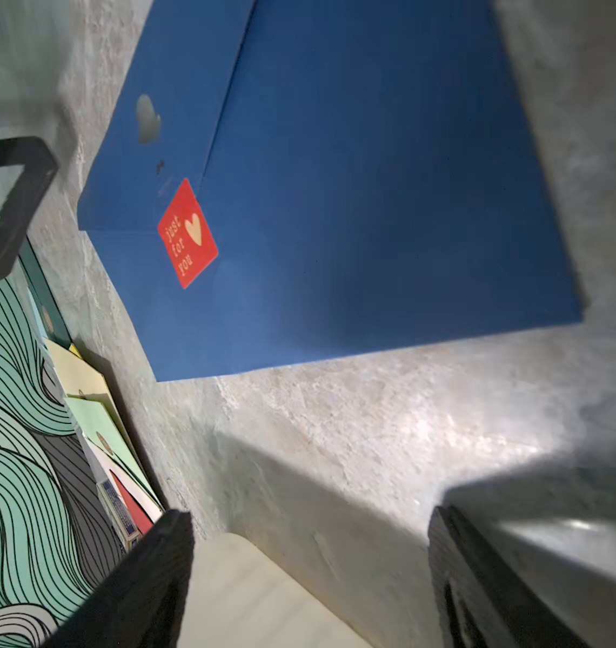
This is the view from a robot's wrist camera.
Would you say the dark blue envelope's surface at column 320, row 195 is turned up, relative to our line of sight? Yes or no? No
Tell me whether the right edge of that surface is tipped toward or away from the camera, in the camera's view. Toward
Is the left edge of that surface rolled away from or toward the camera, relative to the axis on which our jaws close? Away
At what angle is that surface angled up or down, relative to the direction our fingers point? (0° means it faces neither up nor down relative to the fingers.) Down by 3 degrees
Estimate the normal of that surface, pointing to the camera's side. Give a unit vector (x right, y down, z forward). x=-0.66, y=0.37, z=-0.66
